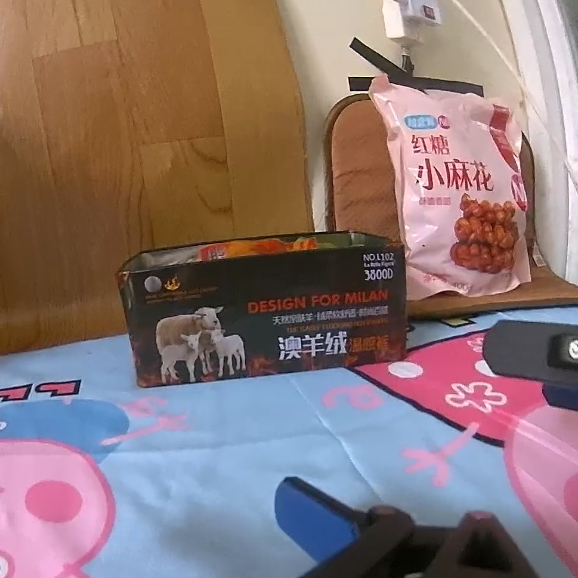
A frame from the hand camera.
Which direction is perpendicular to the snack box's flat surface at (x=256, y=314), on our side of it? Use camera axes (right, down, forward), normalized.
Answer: (0.19, 0.19, -0.96)
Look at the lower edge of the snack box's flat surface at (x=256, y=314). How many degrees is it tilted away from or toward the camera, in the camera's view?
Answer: 14 degrees away from the camera
